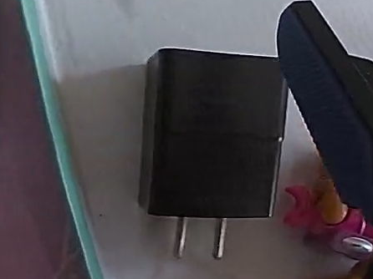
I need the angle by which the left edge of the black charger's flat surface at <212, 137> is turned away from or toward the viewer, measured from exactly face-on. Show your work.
Normal (right, down, forward): [0.20, 0.08, -0.98]
Result: toward the viewer by 15°

